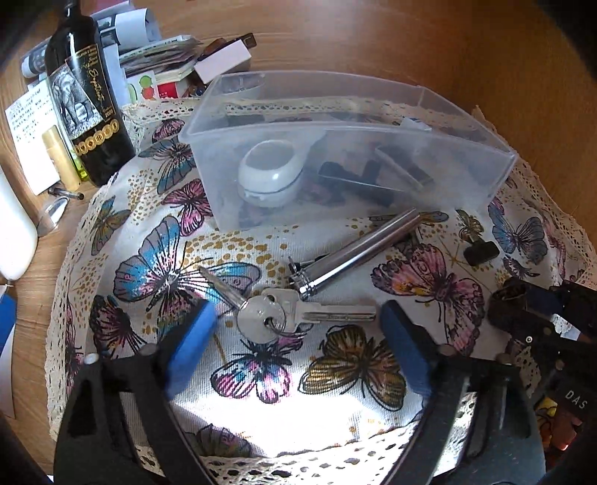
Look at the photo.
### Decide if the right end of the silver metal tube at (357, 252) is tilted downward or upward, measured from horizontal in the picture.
up

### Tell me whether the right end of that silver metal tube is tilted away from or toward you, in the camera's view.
away

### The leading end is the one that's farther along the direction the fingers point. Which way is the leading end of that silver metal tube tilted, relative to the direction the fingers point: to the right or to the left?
right

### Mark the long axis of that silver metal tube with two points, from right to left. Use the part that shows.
(420, 214) and (292, 289)

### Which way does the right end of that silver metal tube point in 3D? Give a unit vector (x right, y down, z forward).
(0.85, -0.40, 0.35)

